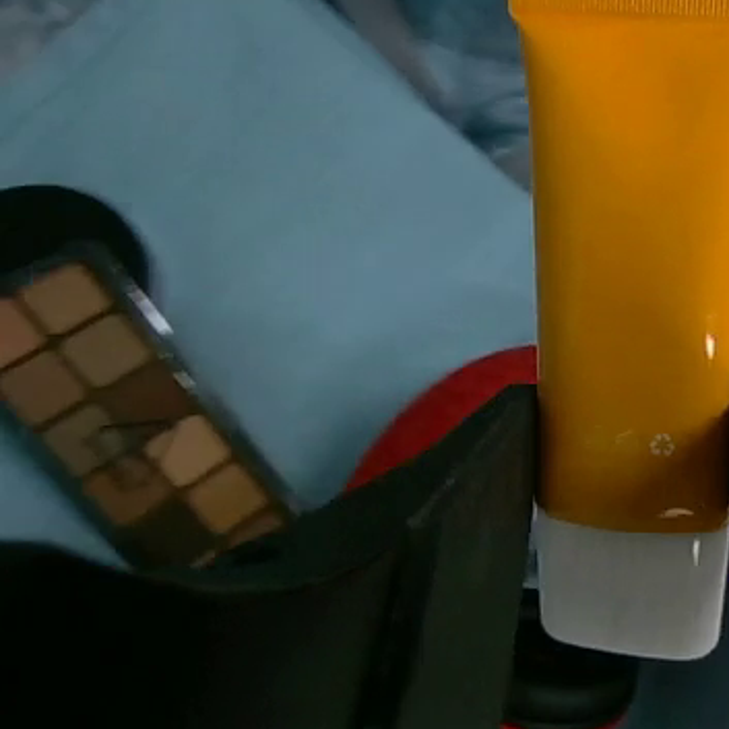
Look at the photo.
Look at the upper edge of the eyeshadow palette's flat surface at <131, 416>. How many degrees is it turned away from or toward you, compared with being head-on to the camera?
Toward by 4 degrees
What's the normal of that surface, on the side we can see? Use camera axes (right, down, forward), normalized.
x=0.10, y=0.02, z=-1.00
